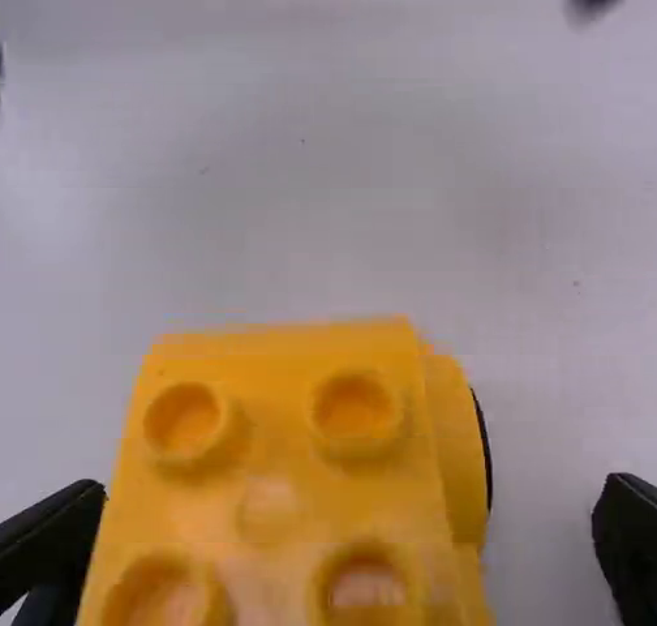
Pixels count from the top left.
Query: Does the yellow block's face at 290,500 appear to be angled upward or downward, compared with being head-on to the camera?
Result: Up
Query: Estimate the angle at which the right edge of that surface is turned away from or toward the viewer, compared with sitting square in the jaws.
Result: Toward by 1 deg
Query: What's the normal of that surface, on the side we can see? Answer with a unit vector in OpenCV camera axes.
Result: (-0.07, -0.54, -0.84)
